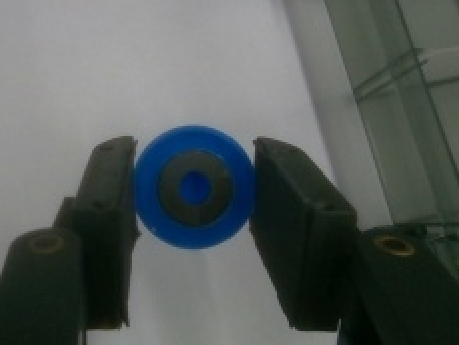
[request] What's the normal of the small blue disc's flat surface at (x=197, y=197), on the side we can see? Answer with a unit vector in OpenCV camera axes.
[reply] [0.16, 0.16, -0.98]
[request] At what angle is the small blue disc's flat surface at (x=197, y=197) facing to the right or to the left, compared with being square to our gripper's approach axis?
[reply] 1 degree to the left.
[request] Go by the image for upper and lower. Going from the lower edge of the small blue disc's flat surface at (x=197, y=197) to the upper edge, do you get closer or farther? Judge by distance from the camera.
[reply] Closer.
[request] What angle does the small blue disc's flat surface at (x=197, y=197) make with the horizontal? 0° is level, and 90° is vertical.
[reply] 16 degrees.
